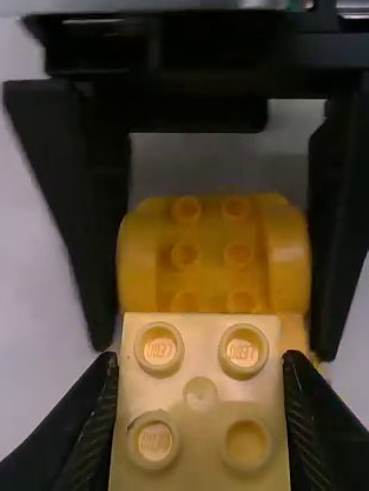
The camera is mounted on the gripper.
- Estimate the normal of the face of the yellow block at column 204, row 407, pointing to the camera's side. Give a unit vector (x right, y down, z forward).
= x=-0.01, y=-0.48, z=-0.88
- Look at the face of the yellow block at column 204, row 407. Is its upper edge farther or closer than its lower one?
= farther
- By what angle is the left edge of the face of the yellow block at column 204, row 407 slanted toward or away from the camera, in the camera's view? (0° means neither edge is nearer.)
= 2 degrees toward the camera
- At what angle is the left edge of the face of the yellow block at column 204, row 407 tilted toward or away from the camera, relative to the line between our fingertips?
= 1 degree toward the camera
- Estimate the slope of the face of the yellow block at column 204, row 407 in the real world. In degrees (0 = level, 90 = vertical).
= 5 degrees
